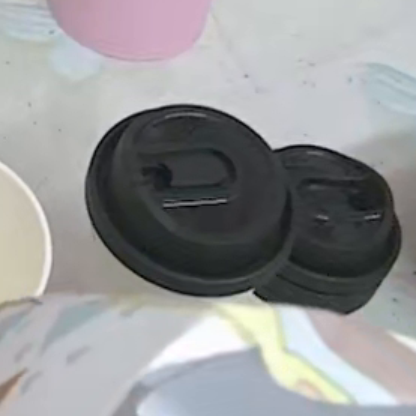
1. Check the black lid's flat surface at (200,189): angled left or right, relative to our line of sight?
Right
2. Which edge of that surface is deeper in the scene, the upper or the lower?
Upper
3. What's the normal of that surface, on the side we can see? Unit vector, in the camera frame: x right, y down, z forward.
[0.29, -0.59, -0.75]
